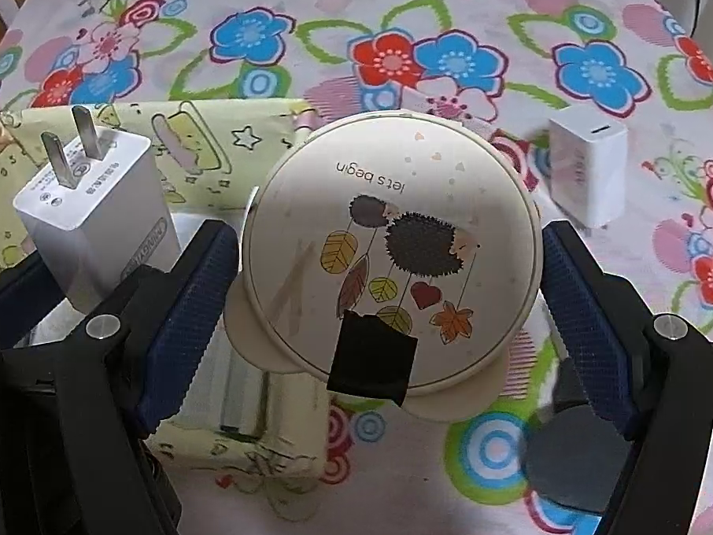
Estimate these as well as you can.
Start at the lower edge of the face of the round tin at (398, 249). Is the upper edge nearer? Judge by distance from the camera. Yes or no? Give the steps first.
Normal (right, down, forward): x=-0.09, y=-0.22, z=-0.97
Result: No
